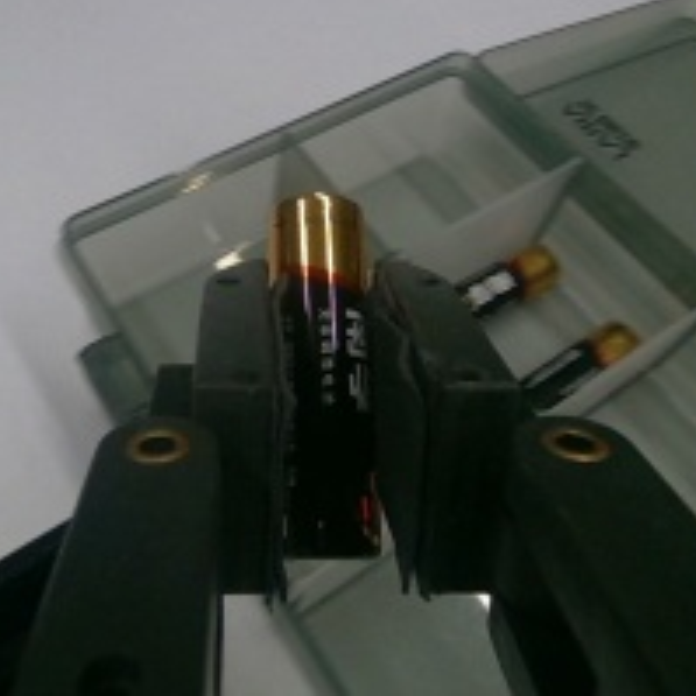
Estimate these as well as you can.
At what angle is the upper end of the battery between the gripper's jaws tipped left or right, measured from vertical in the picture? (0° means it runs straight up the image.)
left by 3 degrees
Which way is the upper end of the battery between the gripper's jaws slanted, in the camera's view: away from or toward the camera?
away from the camera
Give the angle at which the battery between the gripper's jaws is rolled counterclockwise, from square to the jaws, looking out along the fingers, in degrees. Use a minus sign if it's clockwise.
2
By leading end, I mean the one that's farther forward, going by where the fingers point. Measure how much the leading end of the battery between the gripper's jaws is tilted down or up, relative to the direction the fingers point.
up by 55 degrees
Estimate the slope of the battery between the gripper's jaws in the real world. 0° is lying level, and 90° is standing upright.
16 degrees
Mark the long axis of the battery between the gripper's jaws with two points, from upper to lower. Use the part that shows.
(x=316, y=193) and (x=335, y=557)
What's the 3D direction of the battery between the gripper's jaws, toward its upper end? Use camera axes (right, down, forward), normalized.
(-0.05, -0.98, 0.20)
